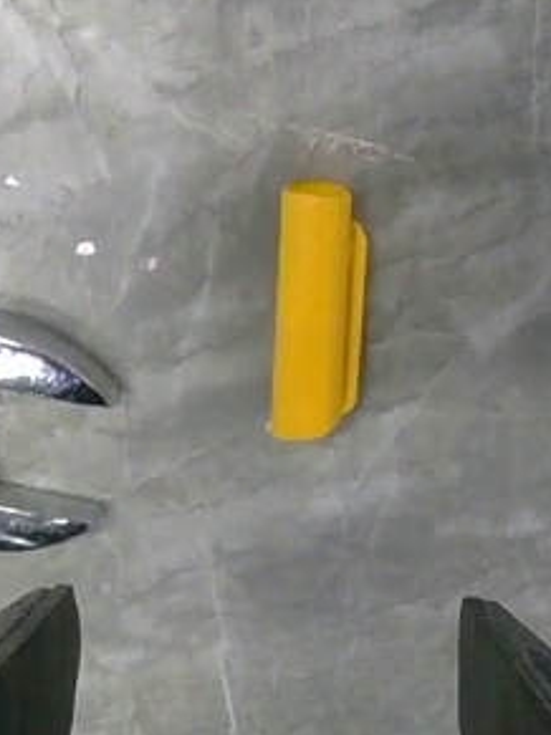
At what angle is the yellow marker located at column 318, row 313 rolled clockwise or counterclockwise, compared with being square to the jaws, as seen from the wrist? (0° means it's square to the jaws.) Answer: 1 degree clockwise
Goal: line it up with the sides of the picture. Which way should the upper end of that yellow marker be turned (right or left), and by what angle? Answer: turn it 2 degrees left
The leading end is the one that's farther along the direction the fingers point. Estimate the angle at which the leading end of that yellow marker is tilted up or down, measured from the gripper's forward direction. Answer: 65 degrees up
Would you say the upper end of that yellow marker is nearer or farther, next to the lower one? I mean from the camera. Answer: nearer
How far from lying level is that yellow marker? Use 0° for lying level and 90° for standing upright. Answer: 2 degrees
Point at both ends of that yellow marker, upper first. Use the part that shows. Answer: column 322, row 182 and column 314, row 440
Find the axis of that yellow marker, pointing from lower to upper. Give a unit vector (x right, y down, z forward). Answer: x=0.01, y=-0.94, z=-0.34
